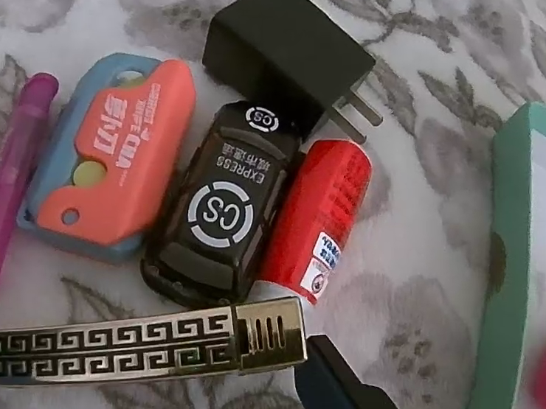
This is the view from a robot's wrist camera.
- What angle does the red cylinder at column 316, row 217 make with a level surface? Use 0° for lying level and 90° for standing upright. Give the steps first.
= Ends: upper column 345, row 139; lower column 284, row 294
Axis, lower to upper (right, down, forward): x=0.38, y=-0.84, z=0.39
Up: x=0.24, y=-0.39, z=-0.89
Result: 4°
